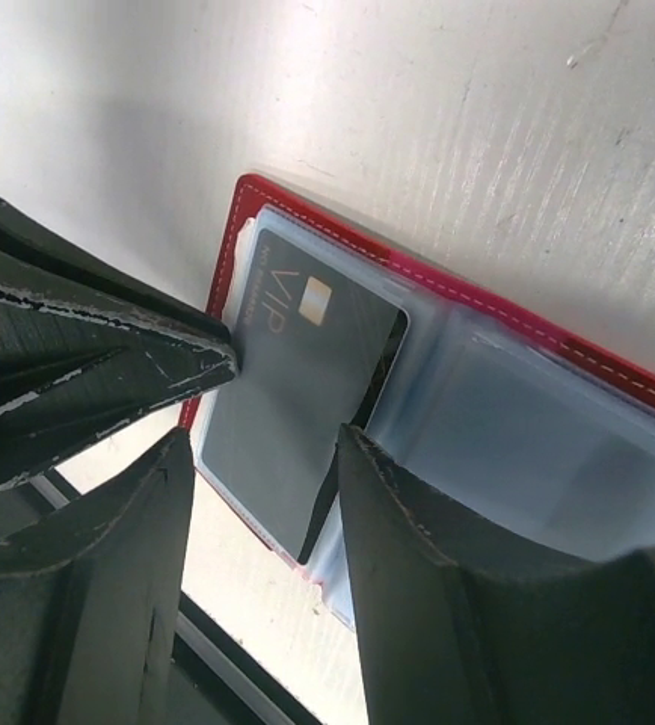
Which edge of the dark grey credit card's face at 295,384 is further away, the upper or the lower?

the lower edge

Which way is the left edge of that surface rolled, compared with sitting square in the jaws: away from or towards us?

away from us

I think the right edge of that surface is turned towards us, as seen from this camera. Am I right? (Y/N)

Y

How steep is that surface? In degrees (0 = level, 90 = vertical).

1°

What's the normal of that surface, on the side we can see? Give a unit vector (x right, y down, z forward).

[-0.60, 0.20, -0.78]

